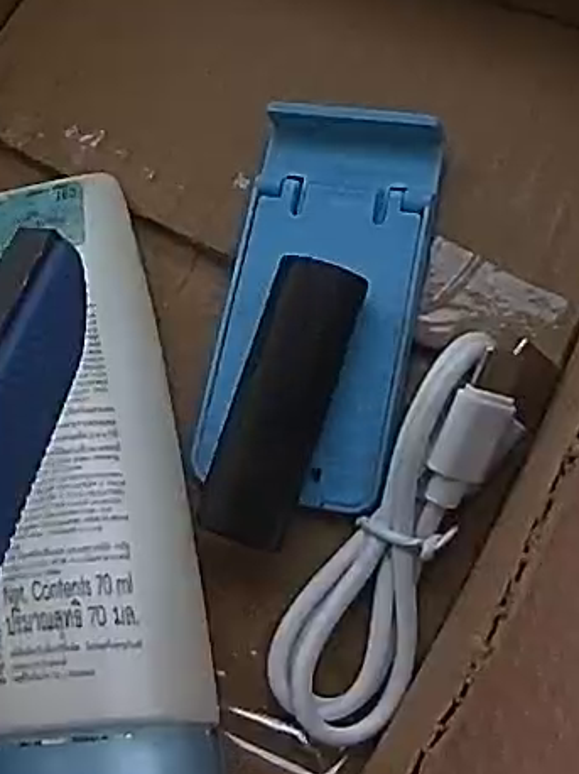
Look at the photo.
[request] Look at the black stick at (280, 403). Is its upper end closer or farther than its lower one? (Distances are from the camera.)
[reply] farther
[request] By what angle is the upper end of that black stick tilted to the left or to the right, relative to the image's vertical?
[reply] 20 degrees right
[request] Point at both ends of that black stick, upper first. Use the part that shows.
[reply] (329, 263) and (229, 541)
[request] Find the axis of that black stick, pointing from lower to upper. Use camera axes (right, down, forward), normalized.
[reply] x=0.32, y=-0.90, z=0.30
